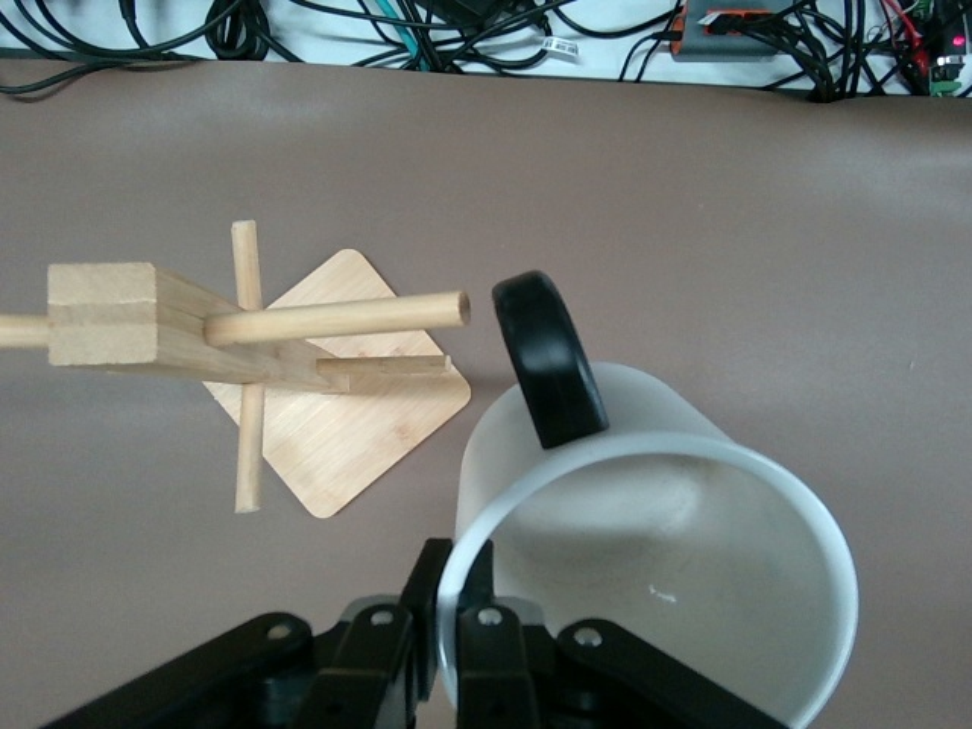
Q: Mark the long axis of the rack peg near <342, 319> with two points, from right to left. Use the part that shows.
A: <470, 307> and <202, 332>
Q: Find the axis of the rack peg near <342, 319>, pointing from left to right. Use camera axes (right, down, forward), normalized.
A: (0.96, -0.06, -0.28)
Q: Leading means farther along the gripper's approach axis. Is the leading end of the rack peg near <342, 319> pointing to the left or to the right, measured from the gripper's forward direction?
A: to the left
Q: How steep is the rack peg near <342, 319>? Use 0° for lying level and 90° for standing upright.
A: 21°
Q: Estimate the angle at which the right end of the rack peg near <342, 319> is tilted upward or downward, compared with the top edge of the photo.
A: 5° upward
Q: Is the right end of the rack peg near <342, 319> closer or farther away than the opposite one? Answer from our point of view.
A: closer
